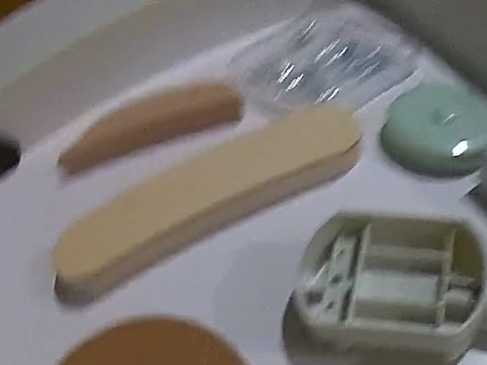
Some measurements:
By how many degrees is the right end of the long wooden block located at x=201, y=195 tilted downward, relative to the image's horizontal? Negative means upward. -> -26
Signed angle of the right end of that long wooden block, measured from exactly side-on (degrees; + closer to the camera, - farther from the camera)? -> -3
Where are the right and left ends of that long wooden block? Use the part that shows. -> x=359, y=130 and x=53, y=280
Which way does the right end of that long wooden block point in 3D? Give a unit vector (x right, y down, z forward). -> x=0.91, y=-0.40, z=0.12
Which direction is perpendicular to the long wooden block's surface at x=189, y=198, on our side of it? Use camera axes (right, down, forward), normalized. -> x=-0.21, y=-0.68, z=-0.70
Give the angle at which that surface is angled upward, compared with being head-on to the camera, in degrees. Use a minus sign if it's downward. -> 43
